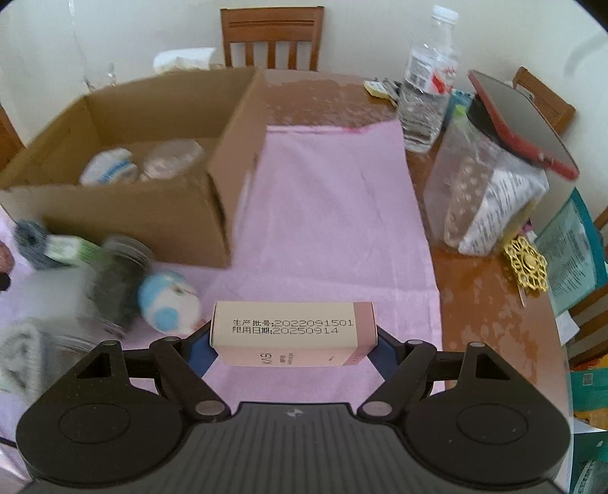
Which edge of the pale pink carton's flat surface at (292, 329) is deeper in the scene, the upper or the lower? The upper edge
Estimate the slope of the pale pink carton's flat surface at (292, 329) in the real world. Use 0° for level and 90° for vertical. 4°
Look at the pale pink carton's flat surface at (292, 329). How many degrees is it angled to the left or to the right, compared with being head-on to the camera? To the right by 1°
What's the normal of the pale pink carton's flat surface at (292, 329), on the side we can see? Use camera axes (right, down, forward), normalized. x=0.05, y=-0.66, z=-0.75
